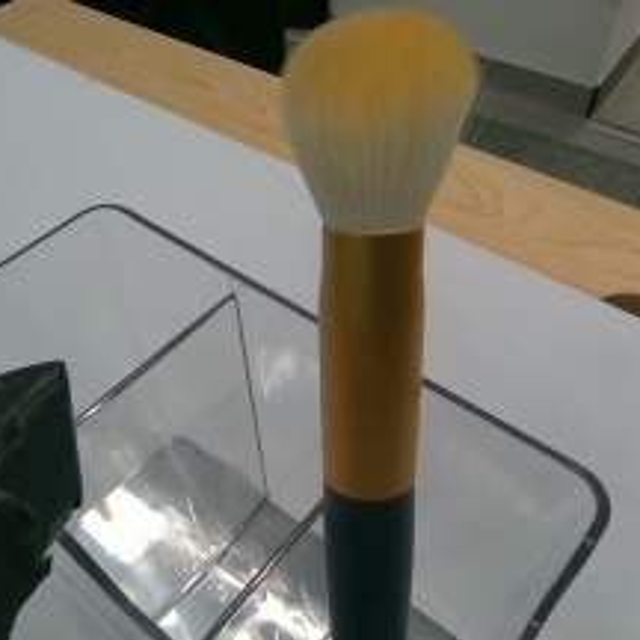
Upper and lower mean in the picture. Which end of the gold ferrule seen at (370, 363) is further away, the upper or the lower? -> Lower.
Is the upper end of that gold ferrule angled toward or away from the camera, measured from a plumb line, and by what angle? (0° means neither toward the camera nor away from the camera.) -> 29 degrees away.
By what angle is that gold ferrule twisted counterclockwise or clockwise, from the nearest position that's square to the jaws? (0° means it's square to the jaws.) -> 1 degree counterclockwise.
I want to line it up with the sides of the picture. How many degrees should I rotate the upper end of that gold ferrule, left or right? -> 0 degrees.
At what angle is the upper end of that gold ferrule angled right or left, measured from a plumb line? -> 3 degrees left.
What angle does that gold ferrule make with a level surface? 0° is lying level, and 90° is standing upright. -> 61 degrees.
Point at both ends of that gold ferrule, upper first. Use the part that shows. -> (370, 228) and (369, 499)
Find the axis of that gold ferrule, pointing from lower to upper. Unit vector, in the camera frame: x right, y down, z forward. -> x=-0.02, y=-0.95, z=-0.31
